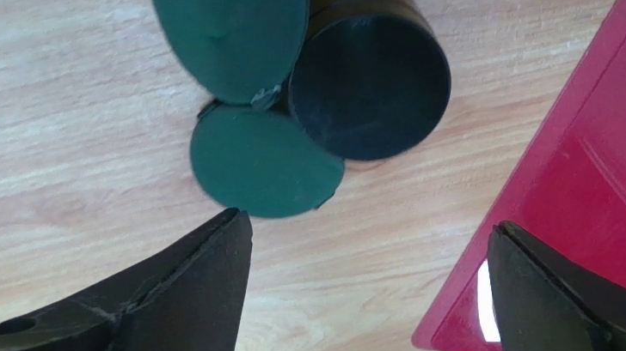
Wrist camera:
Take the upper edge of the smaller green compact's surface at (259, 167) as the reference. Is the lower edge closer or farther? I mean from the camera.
farther
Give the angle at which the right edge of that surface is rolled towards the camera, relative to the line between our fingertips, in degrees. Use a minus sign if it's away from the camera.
-2
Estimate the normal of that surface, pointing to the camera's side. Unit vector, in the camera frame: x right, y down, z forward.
x=-0.05, y=0.61, z=-0.79
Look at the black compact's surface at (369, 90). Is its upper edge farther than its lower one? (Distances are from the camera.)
nope
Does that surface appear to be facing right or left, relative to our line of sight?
right
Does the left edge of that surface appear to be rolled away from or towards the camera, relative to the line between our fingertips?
towards the camera
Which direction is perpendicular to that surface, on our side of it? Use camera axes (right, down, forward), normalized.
x=0.08, y=0.48, z=-0.87
